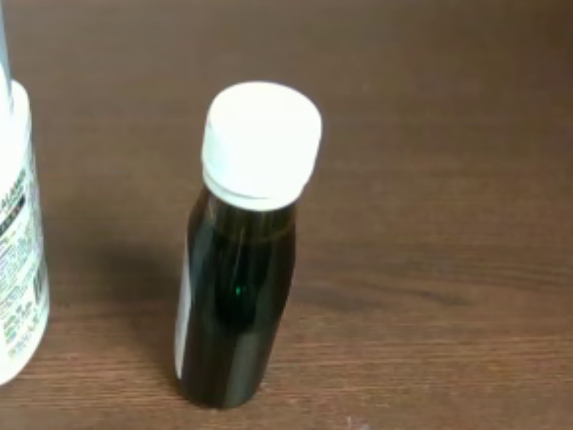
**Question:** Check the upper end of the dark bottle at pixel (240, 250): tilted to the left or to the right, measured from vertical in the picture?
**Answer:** right

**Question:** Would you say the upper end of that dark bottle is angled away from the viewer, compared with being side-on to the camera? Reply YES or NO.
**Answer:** NO

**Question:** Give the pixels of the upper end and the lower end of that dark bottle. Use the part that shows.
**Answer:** (271, 83) and (211, 407)

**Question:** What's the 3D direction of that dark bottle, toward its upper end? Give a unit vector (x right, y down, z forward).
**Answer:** (0.19, -0.83, -0.52)

